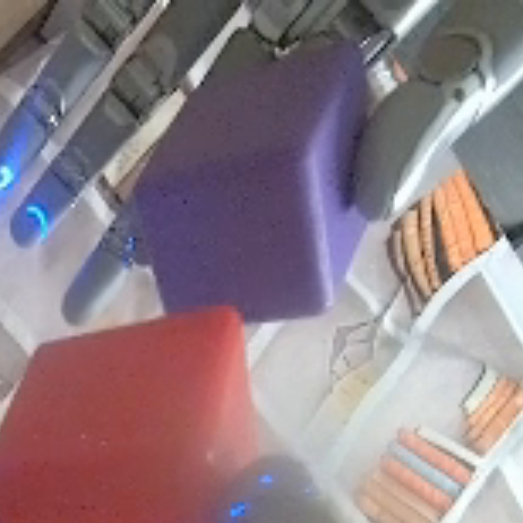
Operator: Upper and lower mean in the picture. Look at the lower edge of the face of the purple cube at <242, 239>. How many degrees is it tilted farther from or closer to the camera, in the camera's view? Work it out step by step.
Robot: Normal (right, down, forward): x=-0.26, y=0.53, z=-0.81
Result: 32° farther
